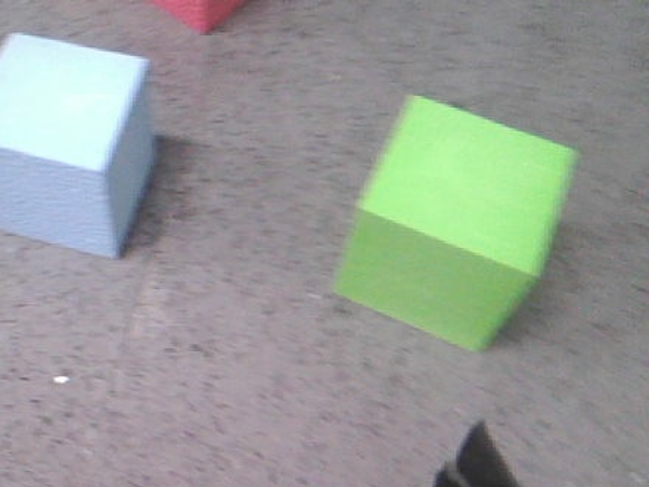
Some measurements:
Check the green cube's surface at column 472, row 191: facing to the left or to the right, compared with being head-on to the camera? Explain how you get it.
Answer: Normal (right, down, forward): [0.16, -0.56, -0.81]
Result: Right.
